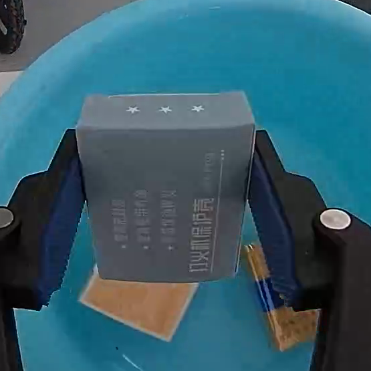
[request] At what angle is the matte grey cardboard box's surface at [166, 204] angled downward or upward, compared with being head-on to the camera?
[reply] down by 39 degrees
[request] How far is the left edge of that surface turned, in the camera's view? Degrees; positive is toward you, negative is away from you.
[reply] 2
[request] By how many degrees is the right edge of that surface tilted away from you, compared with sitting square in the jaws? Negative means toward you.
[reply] 1
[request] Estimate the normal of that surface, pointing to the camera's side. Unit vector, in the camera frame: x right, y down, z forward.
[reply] x=0.07, y=0.59, z=-0.81
